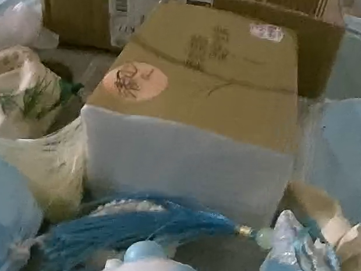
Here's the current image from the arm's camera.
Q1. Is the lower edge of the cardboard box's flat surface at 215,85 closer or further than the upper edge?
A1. Closer.

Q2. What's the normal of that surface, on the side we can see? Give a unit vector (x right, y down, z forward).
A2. [0.12, -0.74, -0.66]

